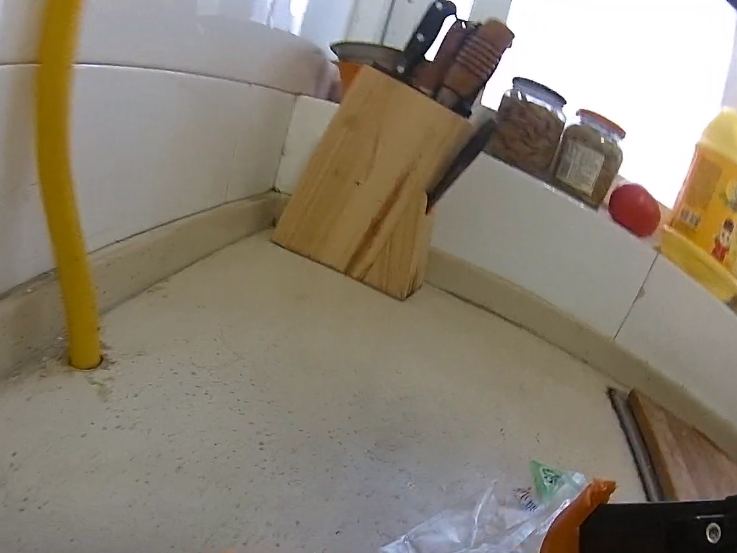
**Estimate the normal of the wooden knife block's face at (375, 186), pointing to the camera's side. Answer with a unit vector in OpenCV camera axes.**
[-0.35, 0.20, -0.92]

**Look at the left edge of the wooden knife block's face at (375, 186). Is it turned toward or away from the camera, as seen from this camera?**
away from the camera

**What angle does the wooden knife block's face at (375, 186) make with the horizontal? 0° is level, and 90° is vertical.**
90°

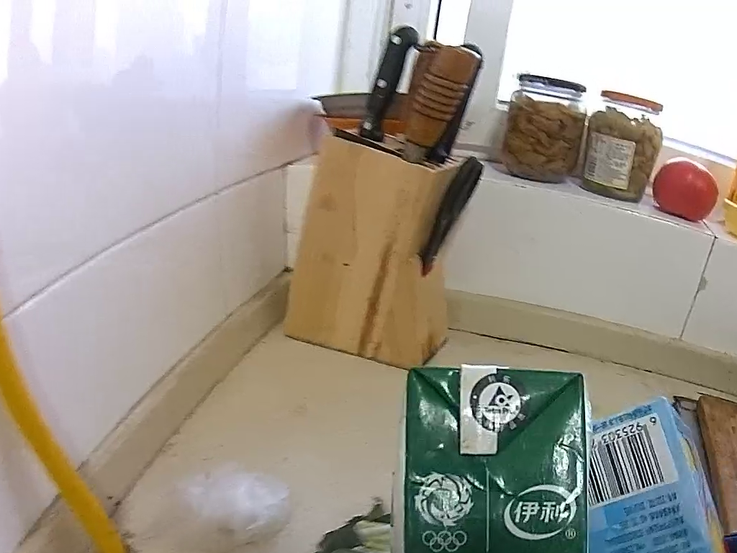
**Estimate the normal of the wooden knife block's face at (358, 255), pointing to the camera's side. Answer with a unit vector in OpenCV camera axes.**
[-0.48, 0.31, -0.82]

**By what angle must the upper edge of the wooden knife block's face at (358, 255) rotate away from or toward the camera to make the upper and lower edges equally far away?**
turn it away from the camera by 18°

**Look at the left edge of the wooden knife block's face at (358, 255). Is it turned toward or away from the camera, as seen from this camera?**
away from the camera

